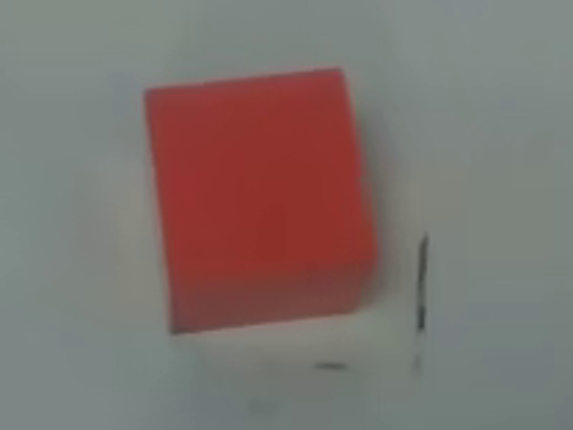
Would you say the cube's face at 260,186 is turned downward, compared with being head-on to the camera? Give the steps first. Normal (right, down, forward): (0.09, -0.34, -0.94)
Result: No
